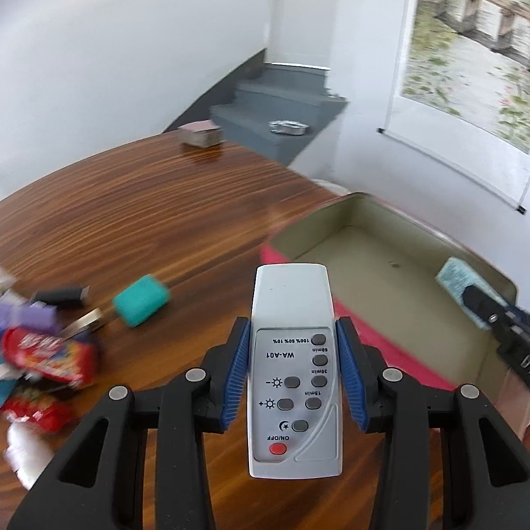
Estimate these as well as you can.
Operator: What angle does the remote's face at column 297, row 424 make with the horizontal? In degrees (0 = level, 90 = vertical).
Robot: 15°
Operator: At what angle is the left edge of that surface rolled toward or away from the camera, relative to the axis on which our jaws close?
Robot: 1° away from the camera
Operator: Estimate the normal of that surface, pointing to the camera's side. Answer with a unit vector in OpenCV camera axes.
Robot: [-0.08, -0.52, -0.85]
